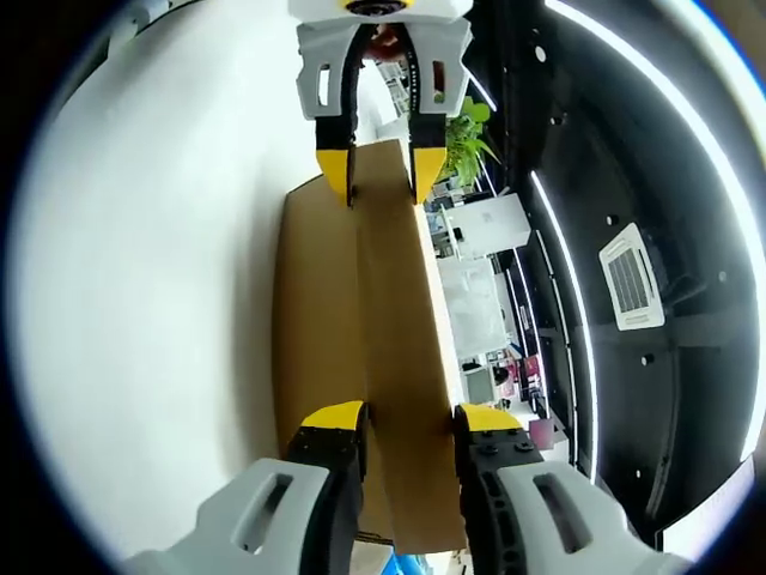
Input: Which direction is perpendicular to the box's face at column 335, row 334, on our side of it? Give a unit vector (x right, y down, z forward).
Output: (-0.50, -0.33, -0.80)
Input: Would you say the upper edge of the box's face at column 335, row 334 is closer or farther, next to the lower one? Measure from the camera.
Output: farther
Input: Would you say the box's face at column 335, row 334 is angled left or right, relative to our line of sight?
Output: left
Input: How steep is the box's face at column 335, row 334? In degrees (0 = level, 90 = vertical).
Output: 86°
